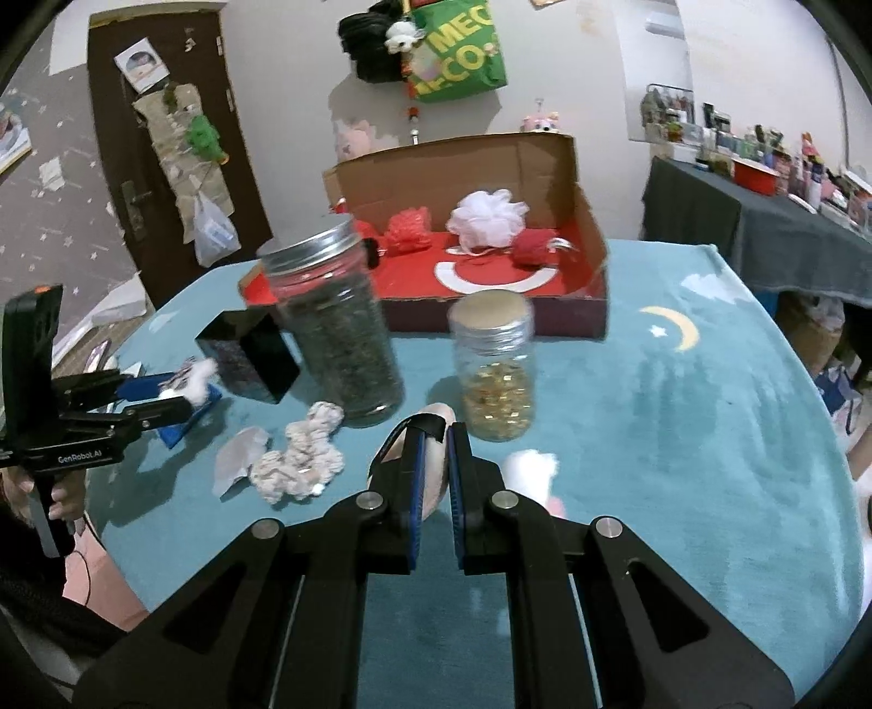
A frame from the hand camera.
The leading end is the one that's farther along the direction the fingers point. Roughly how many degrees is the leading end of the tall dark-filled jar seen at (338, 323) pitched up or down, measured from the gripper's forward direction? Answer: 69 deg down
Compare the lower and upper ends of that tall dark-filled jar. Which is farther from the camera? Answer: Lower
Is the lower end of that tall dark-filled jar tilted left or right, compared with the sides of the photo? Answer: Right
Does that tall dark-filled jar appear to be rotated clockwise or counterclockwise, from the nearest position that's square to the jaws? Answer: Counterclockwise
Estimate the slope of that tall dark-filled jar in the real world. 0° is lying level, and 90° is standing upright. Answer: 89 deg
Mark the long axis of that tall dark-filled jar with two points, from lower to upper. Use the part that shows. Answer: (378, 421) and (303, 224)
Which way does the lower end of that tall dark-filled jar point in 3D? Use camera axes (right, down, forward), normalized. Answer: [0.17, 0.78, 0.60]
